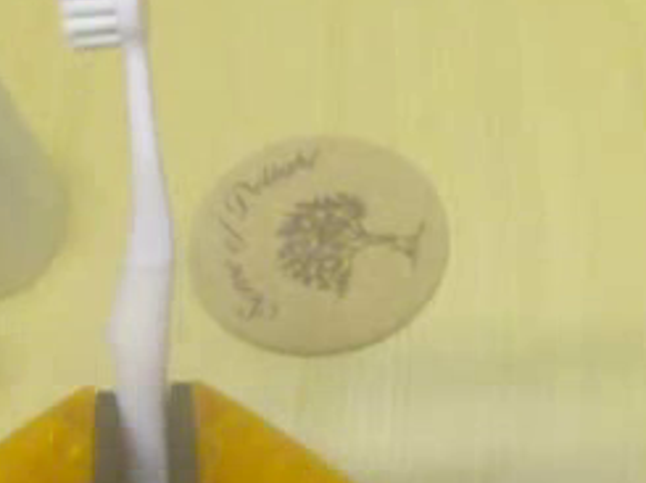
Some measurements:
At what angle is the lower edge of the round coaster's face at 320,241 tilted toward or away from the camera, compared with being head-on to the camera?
26 degrees toward the camera
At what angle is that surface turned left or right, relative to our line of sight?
2 degrees left
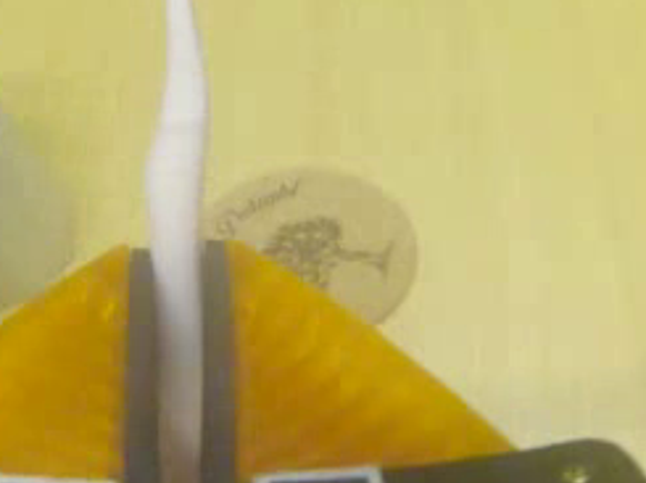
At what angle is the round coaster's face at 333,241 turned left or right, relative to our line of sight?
2 degrees left
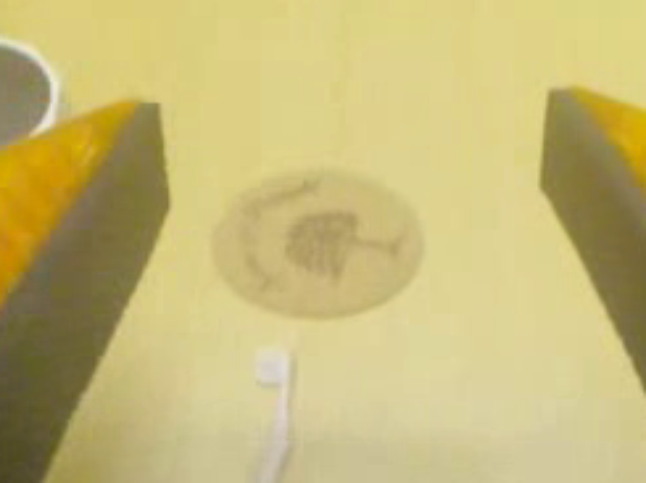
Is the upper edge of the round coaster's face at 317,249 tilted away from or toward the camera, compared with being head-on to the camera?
away from the camera
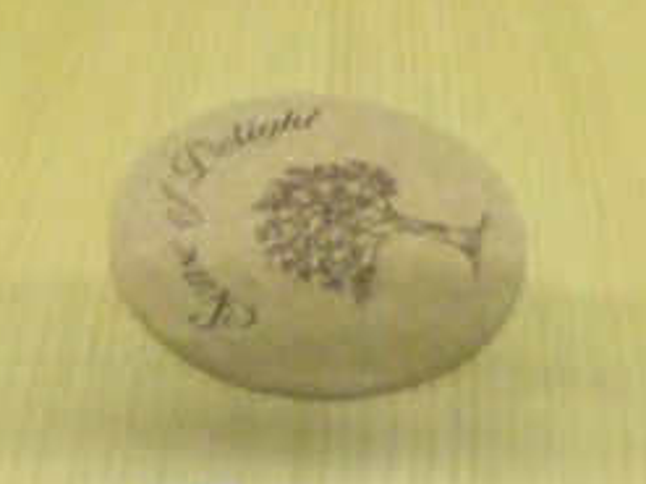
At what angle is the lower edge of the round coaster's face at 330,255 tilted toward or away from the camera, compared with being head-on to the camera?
36 degrees toward the camera
